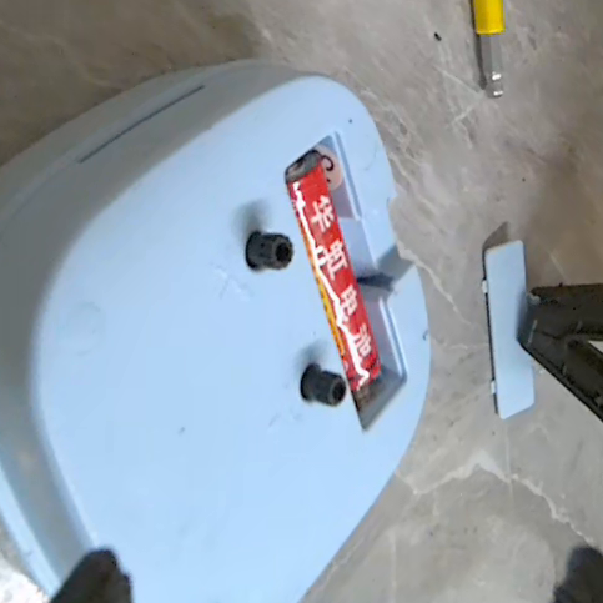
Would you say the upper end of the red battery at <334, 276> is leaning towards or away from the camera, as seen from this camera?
Towards.
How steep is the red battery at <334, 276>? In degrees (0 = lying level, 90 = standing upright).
1°.
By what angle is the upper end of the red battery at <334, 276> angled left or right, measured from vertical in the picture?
Left by 17°.
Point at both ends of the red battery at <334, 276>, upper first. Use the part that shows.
<297, 155> and <374, 401>
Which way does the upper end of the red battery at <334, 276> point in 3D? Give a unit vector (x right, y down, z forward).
(-0.30, -0.82, -0.48)
